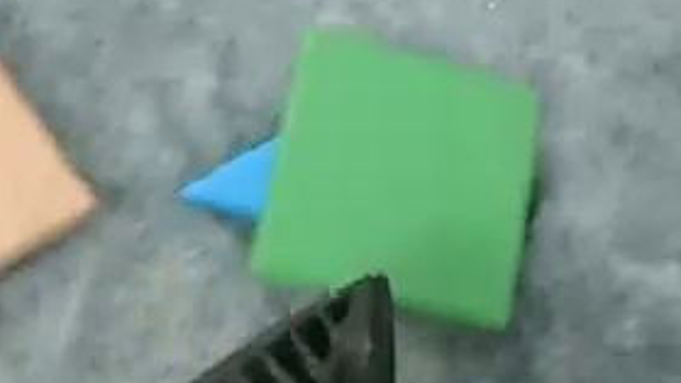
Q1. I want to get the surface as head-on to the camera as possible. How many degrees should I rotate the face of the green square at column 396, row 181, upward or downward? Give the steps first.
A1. Normal (right, down, forward): [0.13, -0.14, -0.98]
Result: Turn it 9° down

